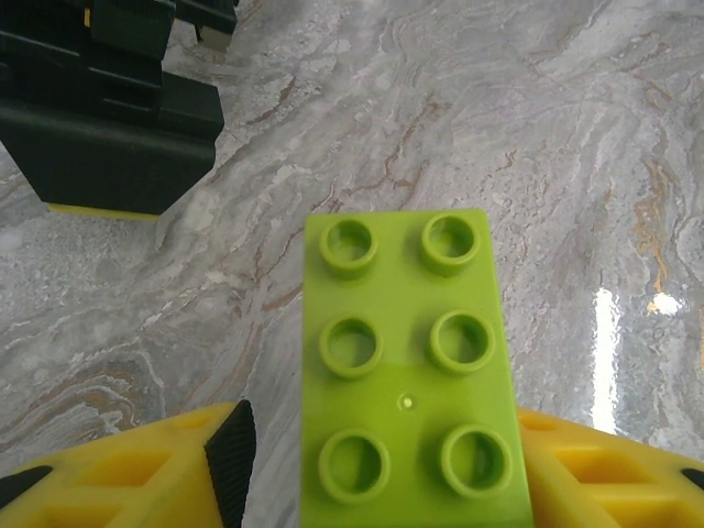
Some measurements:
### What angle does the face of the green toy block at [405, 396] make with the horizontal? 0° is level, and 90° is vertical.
4 degrees.

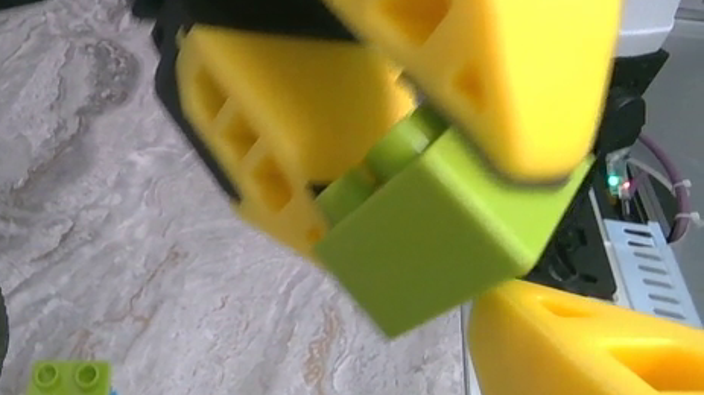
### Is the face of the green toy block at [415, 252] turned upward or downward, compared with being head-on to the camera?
Downward.

